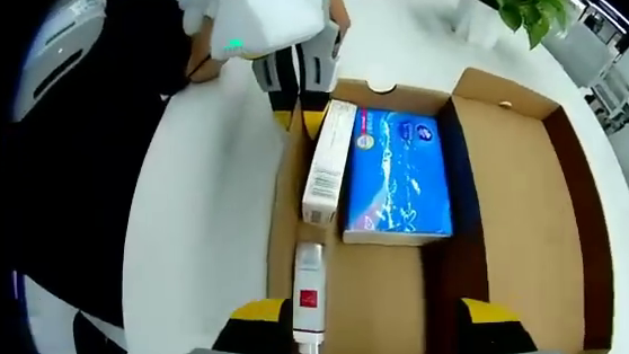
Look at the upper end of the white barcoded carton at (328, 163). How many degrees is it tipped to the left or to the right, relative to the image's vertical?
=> to the right by 14°
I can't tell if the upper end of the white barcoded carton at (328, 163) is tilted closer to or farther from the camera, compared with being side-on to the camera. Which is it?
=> farther from the camera
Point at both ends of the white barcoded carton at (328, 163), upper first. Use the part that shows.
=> (345, 102) and (314, 225)
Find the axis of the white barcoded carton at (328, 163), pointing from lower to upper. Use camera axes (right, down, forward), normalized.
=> x=0.23, y=-0.86, z=0.45
